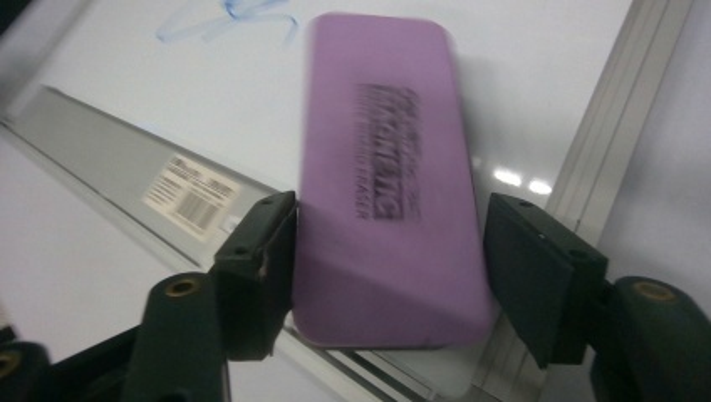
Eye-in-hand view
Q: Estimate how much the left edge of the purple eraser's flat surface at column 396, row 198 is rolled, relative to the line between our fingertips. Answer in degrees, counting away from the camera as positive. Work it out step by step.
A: Normal (right, down, forward): x=0.02, y=-0.38, z=-0.93
Line between the fingertips: x=1.00, y=0.01, z=0.01
Result: 0
